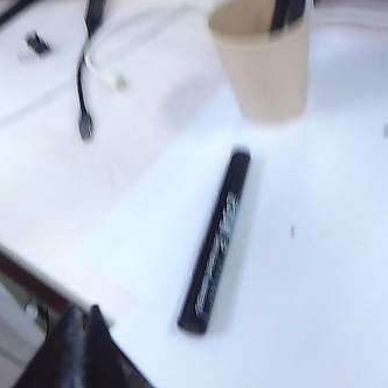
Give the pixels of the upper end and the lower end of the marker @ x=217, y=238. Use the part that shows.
x=243, y=150 and x=190, y=331
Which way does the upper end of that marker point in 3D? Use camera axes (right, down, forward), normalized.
(0.28, -0.76, 0.58)
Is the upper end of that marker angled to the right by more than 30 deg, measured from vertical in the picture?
no
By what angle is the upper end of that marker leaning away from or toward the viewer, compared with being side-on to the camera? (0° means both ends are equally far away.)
away by 33 deg
